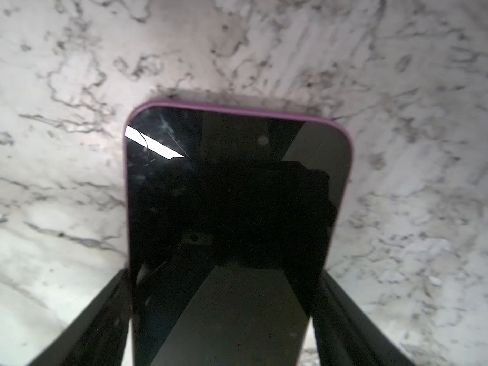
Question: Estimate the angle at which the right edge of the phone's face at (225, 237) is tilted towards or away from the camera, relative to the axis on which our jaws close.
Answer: 0°

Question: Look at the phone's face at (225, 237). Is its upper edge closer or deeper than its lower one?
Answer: closer

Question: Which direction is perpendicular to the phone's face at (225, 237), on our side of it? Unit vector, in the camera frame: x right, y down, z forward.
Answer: (0.10, 0.40, -0.91)

